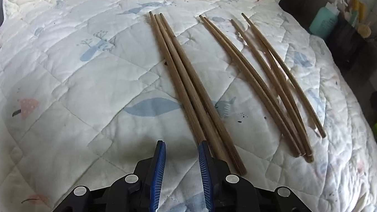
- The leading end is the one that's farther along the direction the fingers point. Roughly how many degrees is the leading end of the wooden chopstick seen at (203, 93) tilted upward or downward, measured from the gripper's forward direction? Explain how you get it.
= Ends: upper (159, 14); lower (242, 174)
Axis, lower to upper (right, down, forward): [-0.36, -0.81, 0.46]
Fingers: [-0.04, -0.28, 0.96]
Result: Up by 43°
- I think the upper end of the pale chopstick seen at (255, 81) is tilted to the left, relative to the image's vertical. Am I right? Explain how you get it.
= Ends: upper (200, 15); lower (300, 155)
Result: Yes
